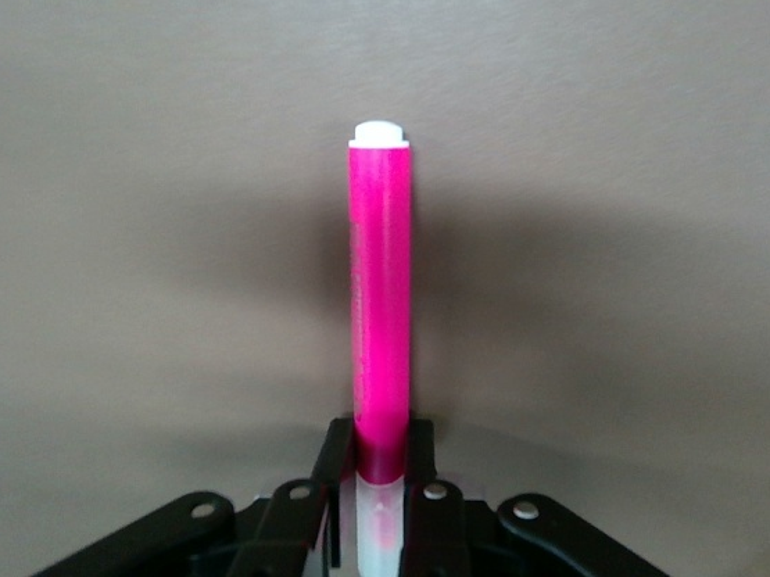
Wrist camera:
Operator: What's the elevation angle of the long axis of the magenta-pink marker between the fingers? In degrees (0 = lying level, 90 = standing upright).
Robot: 0 deg.
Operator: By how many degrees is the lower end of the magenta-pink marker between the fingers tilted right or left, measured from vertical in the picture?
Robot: 1 deg right.
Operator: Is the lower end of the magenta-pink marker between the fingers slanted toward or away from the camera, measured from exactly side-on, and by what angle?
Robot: 21 deg away from the camera.
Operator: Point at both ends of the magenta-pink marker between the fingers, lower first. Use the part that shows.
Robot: (385, 483) and (377, 121)
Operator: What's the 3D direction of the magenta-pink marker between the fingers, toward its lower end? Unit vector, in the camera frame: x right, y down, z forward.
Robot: [0.02, 0.95, 0.30]
